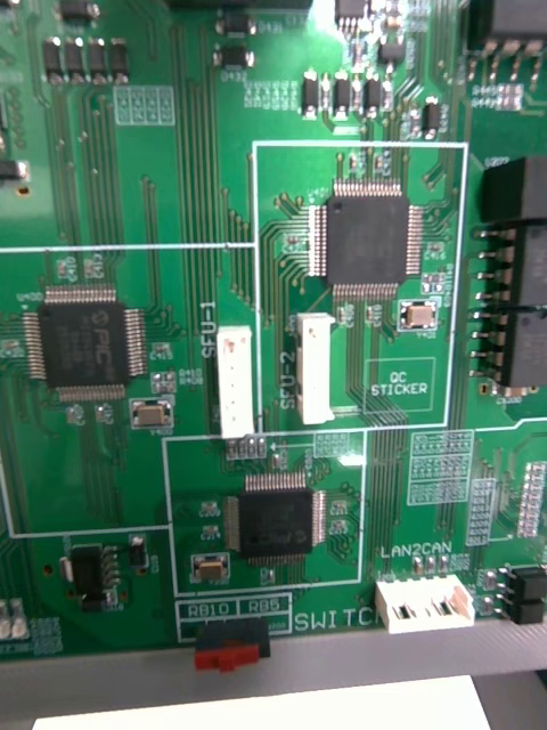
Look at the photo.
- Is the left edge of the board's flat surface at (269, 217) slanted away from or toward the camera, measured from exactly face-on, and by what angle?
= Toward by 5 deg
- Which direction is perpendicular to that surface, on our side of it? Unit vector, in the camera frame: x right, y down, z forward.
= [0.10, 0.23, -0.97]
